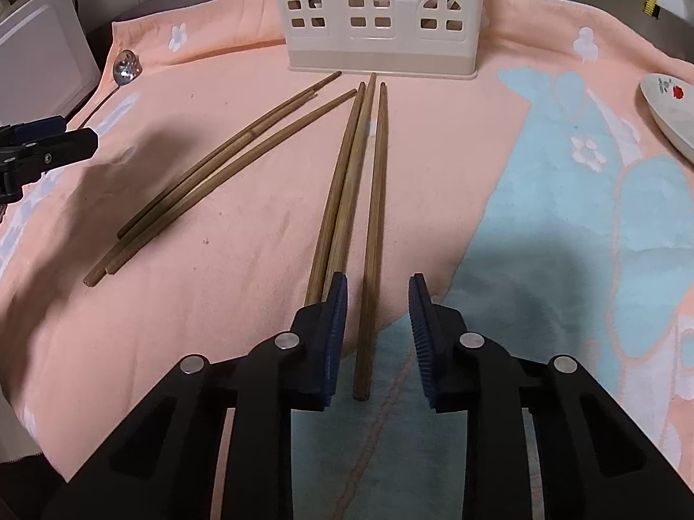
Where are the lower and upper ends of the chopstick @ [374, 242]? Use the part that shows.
[362, 400] and [386, 83]
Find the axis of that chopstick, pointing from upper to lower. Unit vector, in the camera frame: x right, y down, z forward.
[-0.11, 0.87, -0.48]
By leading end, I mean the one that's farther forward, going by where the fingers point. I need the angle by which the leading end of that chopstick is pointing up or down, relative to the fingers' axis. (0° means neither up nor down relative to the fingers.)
Up by 36°
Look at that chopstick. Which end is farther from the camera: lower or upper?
The upper end
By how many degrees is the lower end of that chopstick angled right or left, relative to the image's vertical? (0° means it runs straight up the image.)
Left by 4°
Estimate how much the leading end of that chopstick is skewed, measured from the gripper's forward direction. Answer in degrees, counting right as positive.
4
